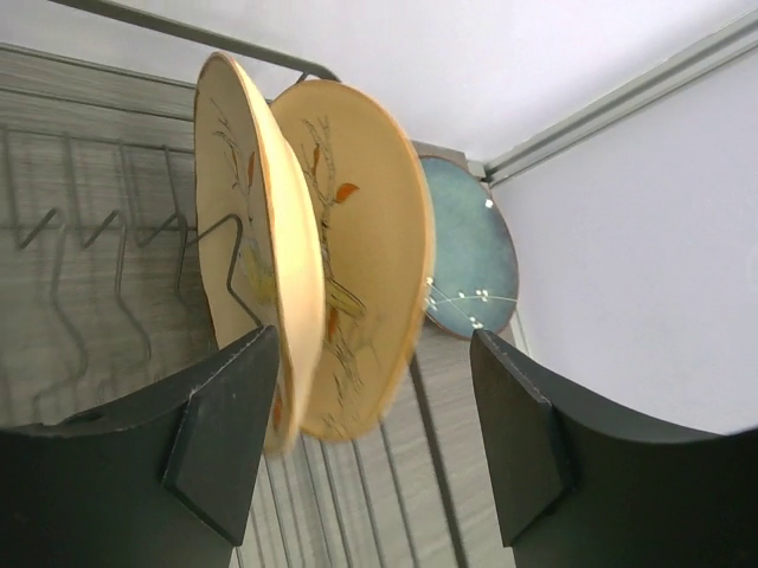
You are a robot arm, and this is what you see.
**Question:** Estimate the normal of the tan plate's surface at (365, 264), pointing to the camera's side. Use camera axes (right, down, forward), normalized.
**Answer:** (-0.73, 0.04, -0.68)

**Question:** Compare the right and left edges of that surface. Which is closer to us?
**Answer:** Right.

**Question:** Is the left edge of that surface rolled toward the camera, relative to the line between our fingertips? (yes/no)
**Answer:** No.

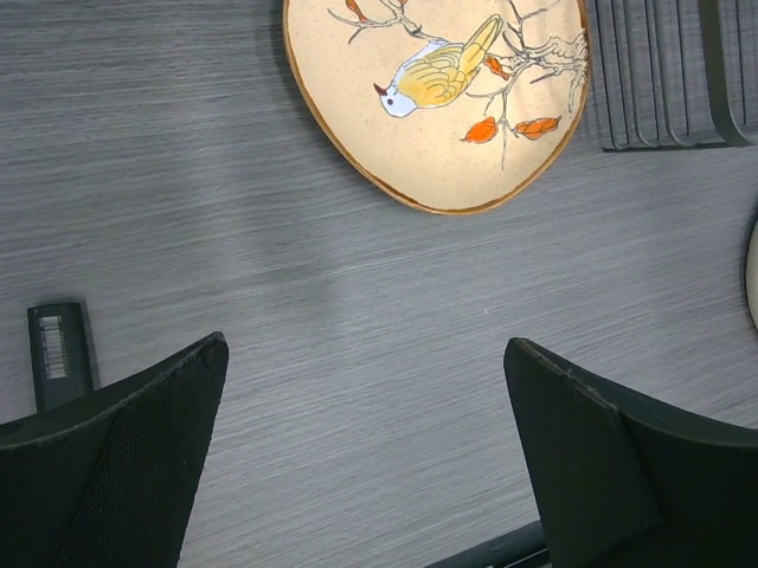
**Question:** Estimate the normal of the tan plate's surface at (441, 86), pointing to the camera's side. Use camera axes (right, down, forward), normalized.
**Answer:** (0.30, 0.07, -0.95)

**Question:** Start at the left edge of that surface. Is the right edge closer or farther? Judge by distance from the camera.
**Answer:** Farther.

